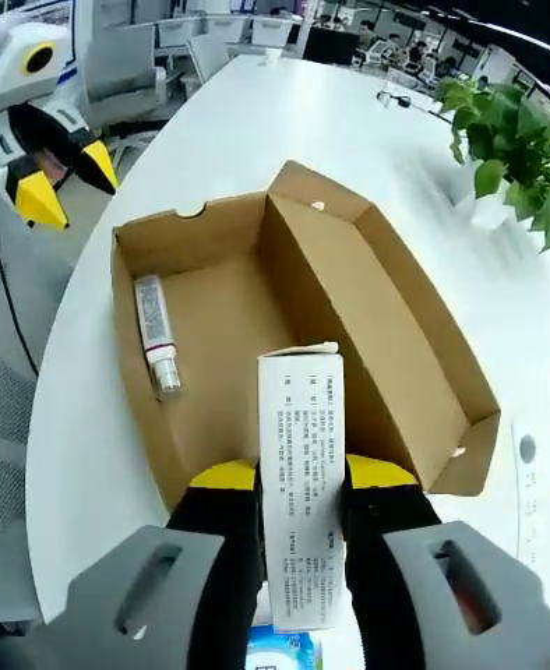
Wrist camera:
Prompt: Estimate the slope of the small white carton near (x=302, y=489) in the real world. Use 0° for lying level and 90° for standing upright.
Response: 14°

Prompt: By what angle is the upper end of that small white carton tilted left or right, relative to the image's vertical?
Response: left by 1°

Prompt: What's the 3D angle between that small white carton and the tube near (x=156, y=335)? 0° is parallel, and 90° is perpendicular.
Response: 22°

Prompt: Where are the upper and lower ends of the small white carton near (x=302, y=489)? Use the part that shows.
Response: (x=299, y=343) and (x=305, y=630)

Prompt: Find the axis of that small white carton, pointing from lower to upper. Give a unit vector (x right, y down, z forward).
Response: x=0.00, y=-0.98, z=0.20

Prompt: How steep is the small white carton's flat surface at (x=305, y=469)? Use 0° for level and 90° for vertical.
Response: 17°

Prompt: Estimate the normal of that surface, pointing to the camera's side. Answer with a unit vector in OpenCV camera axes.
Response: x=-0.05, y=-0.20, z=-0.98

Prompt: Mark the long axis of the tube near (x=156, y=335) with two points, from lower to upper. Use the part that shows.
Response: (x=172, y=394) and (x=145, y=276)

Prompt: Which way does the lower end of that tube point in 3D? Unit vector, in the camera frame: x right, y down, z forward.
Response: x=0.36, y=0.88, z=-0.30

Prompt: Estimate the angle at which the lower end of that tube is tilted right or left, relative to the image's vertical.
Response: right by 13°

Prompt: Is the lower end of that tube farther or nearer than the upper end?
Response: nearer

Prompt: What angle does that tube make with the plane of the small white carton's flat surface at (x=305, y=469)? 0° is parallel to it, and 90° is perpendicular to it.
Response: 6°

